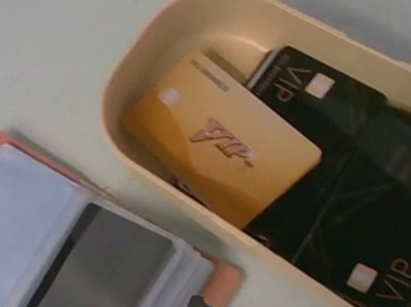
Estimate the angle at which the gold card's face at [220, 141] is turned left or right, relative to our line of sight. Left by 3 degrees
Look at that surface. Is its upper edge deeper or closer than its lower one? Deeper
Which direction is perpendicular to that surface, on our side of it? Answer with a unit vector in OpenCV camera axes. (-0.08, -0.32, -0.94)
